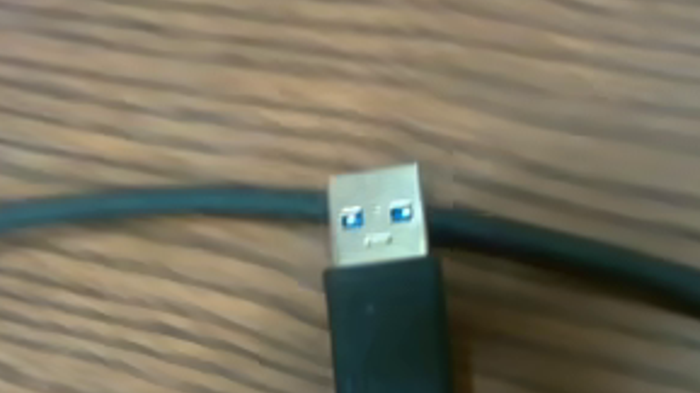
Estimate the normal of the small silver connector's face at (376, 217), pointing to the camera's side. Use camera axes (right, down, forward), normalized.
x=-0.20, y=-0.49, z=-0.85
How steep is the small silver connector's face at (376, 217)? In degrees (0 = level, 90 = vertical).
15 degrees
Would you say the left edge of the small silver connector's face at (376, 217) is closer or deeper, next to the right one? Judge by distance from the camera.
deeper
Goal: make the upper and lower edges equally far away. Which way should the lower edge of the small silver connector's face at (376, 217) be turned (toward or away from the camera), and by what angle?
turn it 29 degrees away from the camera
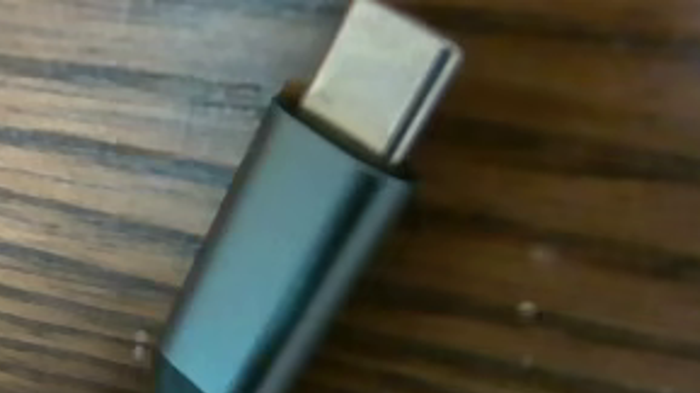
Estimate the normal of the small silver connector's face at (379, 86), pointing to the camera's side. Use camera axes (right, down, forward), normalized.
x=-0.19, y=0.14, z=-0.97
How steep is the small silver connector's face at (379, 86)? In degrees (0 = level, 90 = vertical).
9 degrees
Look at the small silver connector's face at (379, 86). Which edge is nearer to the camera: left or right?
right
